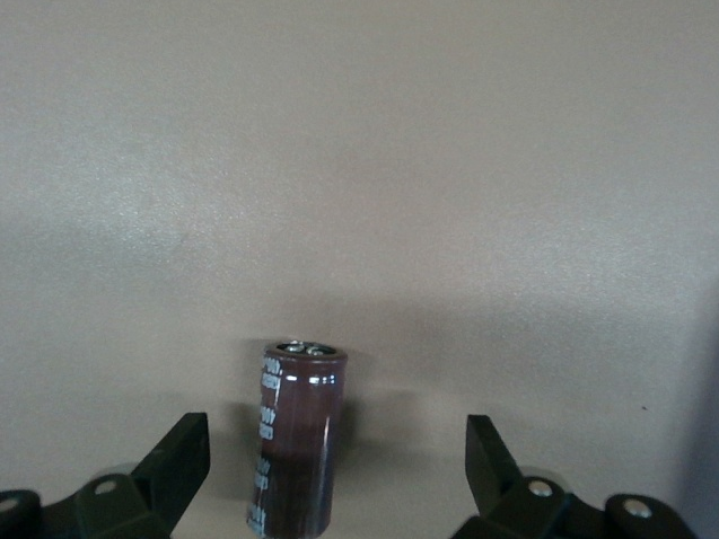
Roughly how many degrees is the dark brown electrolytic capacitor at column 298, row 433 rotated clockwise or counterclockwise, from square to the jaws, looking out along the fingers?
6 deg CW.
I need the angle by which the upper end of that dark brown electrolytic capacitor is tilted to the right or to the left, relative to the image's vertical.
4 deg right.
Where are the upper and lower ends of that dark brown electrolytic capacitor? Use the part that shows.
column 305, row 341 and column 290, row 538
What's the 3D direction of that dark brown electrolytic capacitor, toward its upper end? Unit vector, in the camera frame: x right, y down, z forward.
(0.08, -1.00, 0.00)
